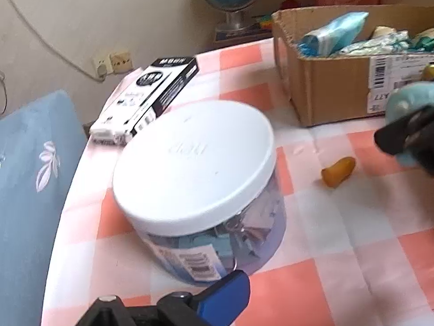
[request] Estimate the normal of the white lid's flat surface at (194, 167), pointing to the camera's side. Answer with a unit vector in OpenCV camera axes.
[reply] x=-0.25, y=-0.72, z=-0.65
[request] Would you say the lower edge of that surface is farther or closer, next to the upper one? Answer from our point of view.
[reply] closer
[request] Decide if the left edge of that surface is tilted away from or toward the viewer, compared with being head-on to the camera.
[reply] away from the viewer
